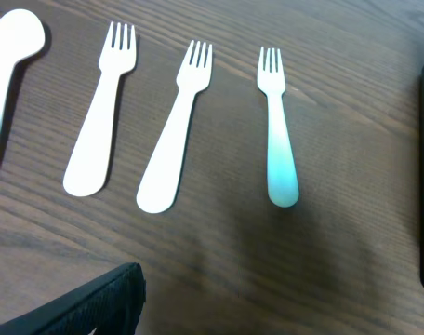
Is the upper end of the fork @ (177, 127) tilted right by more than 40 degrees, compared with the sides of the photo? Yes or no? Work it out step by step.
Ends: upper (204, 41); lower (150, 213)
Result: No
